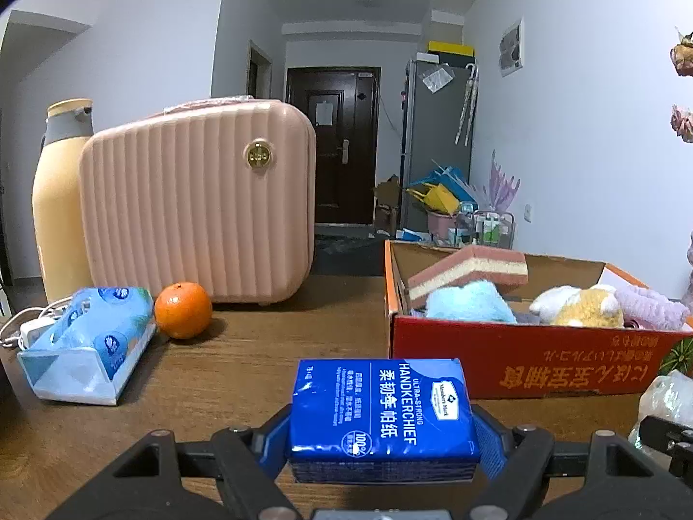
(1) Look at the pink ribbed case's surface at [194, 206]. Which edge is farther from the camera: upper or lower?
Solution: Lower
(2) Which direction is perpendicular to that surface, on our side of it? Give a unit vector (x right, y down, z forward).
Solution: [-0.01, 0.28, -0.96]
